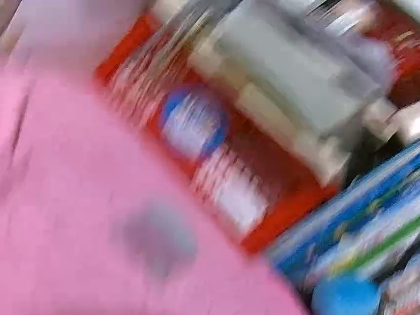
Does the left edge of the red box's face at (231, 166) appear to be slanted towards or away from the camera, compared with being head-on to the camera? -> away from the camera
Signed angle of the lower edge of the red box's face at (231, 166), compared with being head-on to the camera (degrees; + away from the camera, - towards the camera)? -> -6
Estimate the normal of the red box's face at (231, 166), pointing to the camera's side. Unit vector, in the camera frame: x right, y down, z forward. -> [-0.38, -0.13, -0.91]
